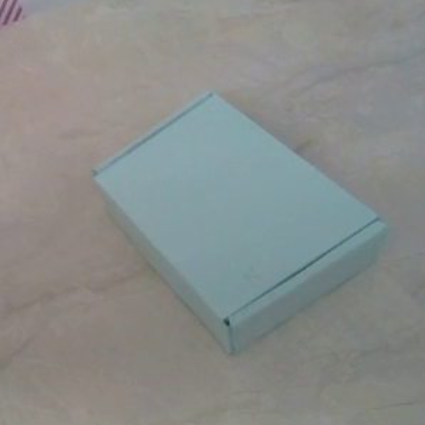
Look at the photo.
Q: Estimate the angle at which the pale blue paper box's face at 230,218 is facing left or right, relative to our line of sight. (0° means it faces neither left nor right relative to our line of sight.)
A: 6° left
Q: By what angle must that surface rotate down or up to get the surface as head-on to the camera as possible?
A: turn it 34° down
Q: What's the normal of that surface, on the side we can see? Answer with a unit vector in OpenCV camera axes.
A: x=-0.12, y=-0.56, z=-0.82
